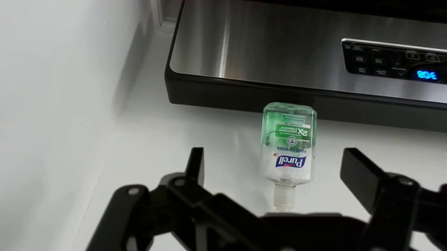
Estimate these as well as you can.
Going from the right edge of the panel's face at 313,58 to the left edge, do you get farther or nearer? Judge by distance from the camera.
nearer
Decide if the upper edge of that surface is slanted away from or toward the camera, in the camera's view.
away from the camera
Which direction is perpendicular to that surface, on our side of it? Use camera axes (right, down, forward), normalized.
(0.08, -0.46, -0.89)
